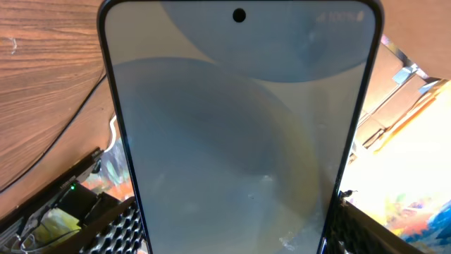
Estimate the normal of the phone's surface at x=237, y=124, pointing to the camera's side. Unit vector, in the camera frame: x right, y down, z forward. (-0.05, 0.40, -0.92)
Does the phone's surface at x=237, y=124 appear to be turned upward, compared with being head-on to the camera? No.
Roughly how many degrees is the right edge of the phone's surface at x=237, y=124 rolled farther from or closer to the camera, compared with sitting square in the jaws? 2° closer to the camera.
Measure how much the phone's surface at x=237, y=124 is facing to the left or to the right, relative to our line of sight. 0°.
